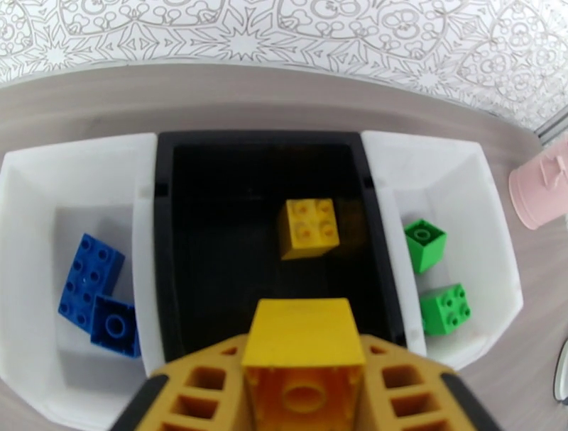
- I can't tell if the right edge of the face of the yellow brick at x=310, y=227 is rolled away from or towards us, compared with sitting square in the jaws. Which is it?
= Away
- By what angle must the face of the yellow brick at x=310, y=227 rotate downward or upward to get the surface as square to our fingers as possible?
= Turn it down by 43°
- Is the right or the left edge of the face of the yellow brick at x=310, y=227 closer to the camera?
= Left
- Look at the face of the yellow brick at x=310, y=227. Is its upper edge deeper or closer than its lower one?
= Deeper
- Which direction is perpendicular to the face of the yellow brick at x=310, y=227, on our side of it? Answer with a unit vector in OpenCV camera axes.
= x=0.14, y=-0.23, z=-0.96
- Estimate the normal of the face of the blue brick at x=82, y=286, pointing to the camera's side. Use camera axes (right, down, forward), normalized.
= x=0.19, y=-0.35, z=-0.92
